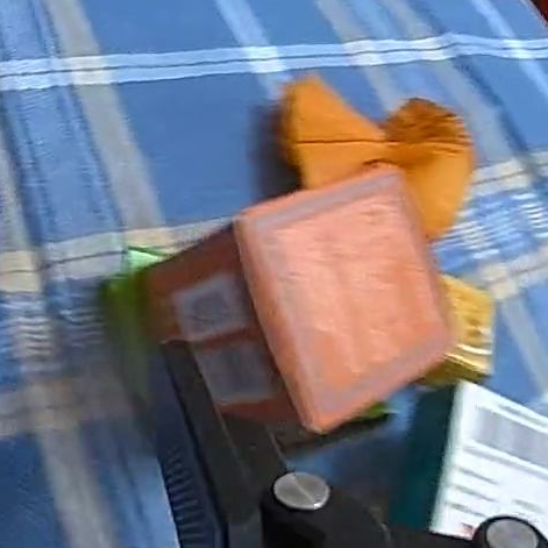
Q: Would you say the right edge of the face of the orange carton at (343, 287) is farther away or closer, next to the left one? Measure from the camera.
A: farther away
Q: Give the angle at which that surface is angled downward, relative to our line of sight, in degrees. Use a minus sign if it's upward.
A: -16
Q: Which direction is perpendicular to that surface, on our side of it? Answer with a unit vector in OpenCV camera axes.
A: x=0.56, y=-0.23, z=-0.80
